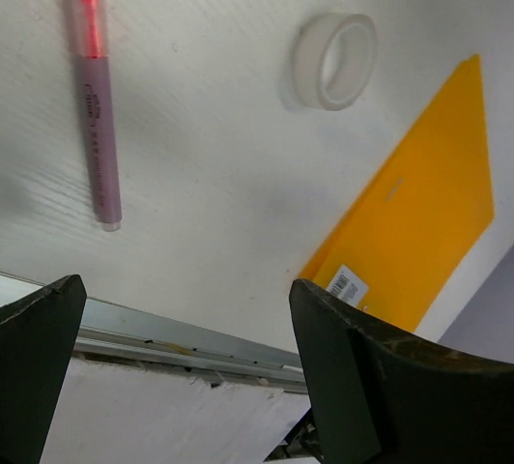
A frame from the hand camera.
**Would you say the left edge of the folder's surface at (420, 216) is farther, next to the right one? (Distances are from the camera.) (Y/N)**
N

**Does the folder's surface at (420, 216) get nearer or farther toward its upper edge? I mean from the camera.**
nearer

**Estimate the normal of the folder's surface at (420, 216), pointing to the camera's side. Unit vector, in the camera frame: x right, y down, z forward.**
[0.65, 0.43, -0.63]

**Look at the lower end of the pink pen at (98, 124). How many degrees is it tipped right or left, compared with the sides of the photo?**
right by 6 deg

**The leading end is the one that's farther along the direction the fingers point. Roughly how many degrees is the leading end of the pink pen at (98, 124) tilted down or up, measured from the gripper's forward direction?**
up by 70 deg

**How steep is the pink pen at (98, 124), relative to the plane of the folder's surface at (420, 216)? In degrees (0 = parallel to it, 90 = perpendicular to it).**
1 deg

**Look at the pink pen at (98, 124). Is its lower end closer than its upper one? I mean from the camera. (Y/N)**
N

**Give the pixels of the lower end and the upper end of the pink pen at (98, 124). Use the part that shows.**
(109, 231) and (85, 0)

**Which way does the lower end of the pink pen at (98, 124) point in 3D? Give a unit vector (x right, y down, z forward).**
[-0.10, 0.86, 0.50]

